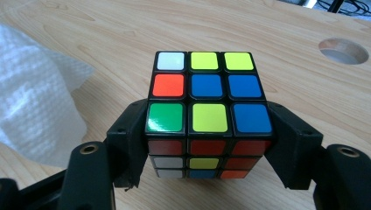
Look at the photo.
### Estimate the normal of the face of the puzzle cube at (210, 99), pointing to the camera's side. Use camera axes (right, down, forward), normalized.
x=0.00, y=-0.60, z=-0.80

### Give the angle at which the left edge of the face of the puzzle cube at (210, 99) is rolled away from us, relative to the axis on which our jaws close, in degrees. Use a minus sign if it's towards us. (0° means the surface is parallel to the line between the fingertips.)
1

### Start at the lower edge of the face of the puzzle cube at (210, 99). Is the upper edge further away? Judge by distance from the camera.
yes

